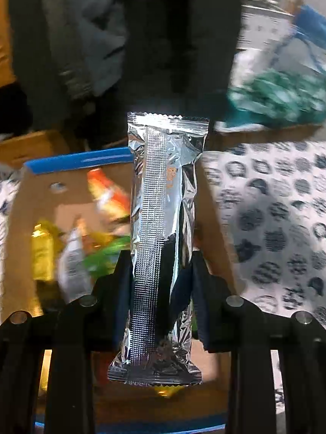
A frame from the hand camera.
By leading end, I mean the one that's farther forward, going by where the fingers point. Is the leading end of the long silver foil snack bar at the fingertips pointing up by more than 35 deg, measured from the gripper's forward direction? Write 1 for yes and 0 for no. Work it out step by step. Ends: upper (168, 113); lower (153, 385)
Axis, lower to upper (right, down, forward): [0.05, -0.96, 0.28]
Fingers: [-0.03, -0.35, 0.94]
Result: 1
